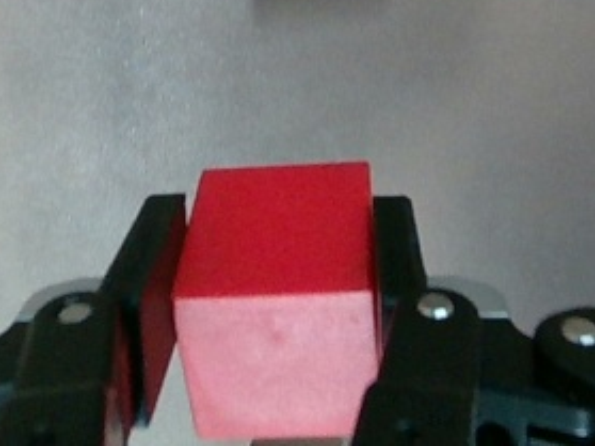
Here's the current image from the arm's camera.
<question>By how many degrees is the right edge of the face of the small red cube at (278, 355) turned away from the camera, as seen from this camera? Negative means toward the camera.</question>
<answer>-4</answer>
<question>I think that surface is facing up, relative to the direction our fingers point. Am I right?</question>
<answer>no</answer>
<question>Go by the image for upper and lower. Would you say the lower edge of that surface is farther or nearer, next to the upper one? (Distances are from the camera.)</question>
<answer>farther</answer>
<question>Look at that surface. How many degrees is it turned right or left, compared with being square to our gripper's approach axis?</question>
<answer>1 deg left</answer>
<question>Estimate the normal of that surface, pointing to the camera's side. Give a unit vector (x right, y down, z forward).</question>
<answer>[-0.03, 0.63, -0.78]</answer>
